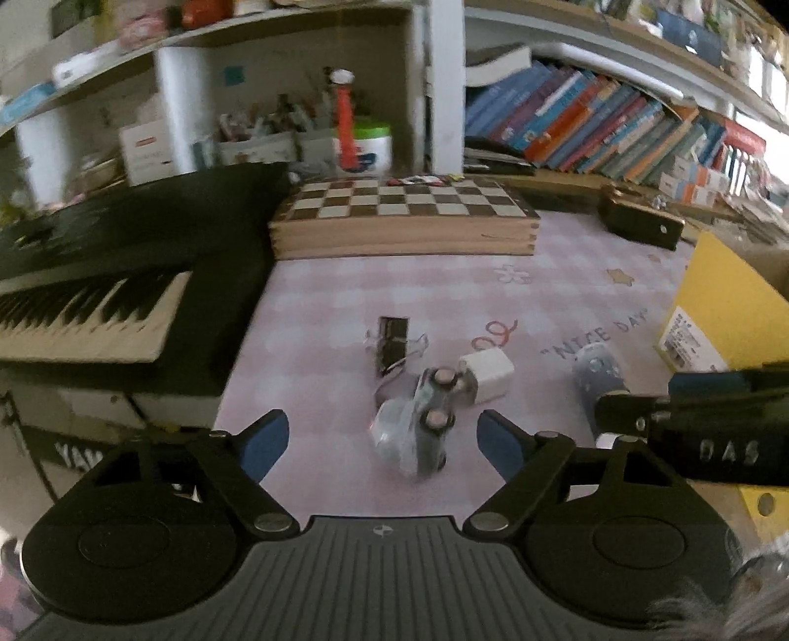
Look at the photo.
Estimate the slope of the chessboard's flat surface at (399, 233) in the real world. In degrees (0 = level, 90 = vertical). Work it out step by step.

Normal (right, down, forward): (0.03, 0.53, -0.85)
Up: (-0.01, -0.78, -0.63)
Result: 83°.

